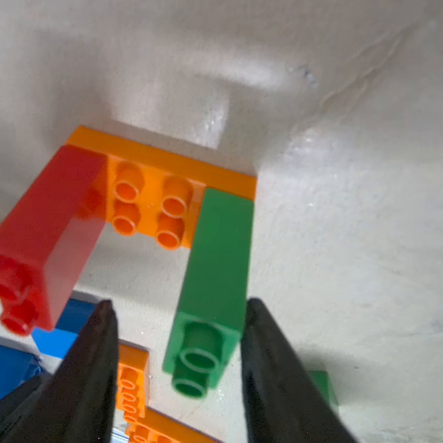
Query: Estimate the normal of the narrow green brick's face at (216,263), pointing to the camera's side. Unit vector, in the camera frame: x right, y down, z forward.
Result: x=0.16, y=-0.59, z=-0.79
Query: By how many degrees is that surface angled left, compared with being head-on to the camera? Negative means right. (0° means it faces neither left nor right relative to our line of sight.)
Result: -10
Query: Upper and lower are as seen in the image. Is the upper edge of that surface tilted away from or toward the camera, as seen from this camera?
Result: away from the camera
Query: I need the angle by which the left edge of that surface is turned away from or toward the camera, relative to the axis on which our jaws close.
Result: 4 degrees toward the camera
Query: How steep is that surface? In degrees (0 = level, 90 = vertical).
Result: 86 degrees
